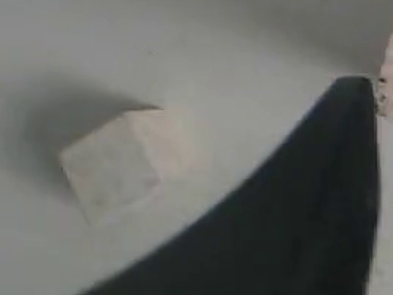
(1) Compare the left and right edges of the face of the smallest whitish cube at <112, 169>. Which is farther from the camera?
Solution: Left.
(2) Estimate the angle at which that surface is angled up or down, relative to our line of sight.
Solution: 4° down.
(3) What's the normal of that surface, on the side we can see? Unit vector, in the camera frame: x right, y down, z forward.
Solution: x=-0.42, y=0.05, z=-0.91
